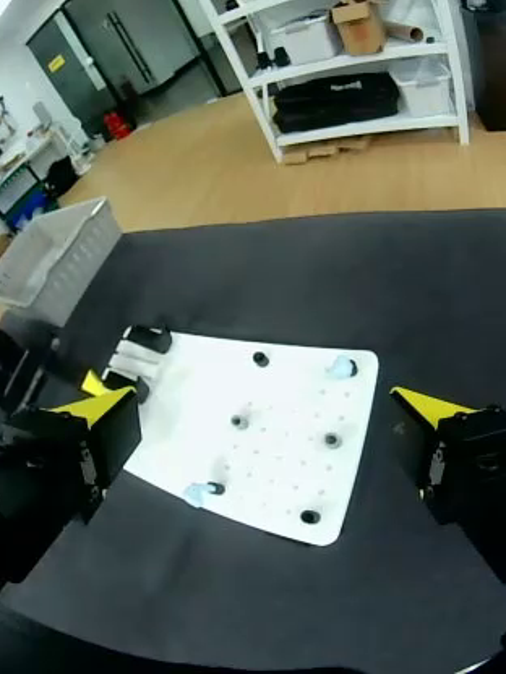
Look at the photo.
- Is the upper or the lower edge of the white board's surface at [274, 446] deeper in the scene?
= upper
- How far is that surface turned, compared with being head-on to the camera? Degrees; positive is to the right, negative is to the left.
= -21
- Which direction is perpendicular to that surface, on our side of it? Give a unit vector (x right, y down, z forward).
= x=-0.40, y=-0.50, z=-0.77
